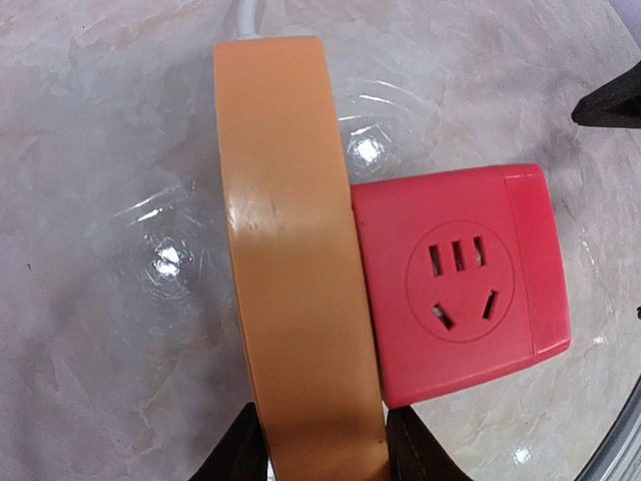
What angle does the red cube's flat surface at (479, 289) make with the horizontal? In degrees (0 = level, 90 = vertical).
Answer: 15 degrees
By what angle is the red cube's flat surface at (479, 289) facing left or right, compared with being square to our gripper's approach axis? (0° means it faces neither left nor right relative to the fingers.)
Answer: 1 degree right
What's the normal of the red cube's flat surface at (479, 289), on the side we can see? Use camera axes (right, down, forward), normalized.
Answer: (0.01, -0.12, -0.99)
